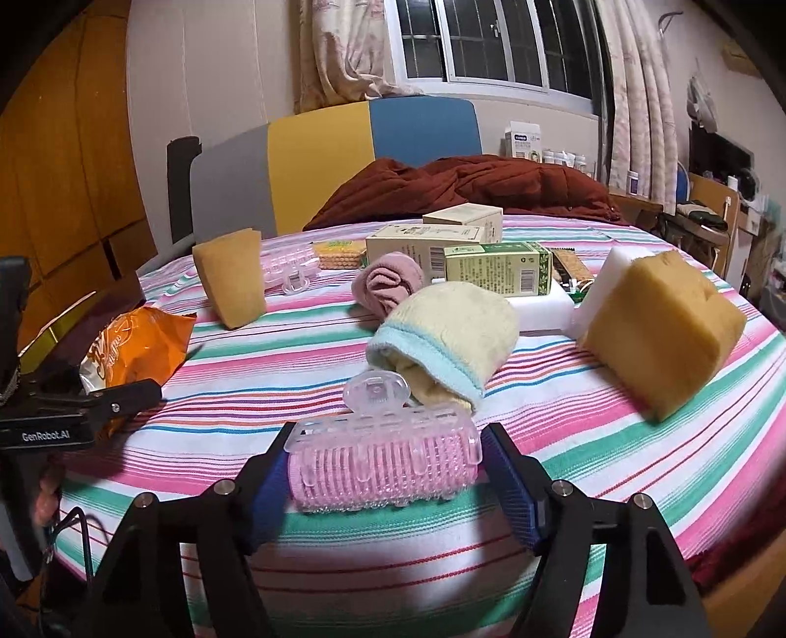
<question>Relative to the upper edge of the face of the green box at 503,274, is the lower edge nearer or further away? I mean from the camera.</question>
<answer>further away</answer>
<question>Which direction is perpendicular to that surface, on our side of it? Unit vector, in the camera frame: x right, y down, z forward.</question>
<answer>(-0.12, 0.46, -0.88)</answer>
